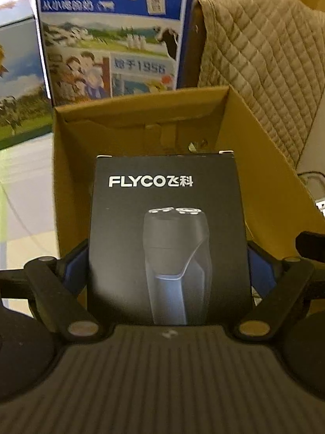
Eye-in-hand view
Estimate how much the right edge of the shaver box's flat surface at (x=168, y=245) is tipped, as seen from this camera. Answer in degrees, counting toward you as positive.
-1
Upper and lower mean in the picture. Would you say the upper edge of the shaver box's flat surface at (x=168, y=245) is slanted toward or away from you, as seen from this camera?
away from me
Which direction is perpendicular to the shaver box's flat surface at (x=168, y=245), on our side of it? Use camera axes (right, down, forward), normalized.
[0.00, -0.32, -0.95]
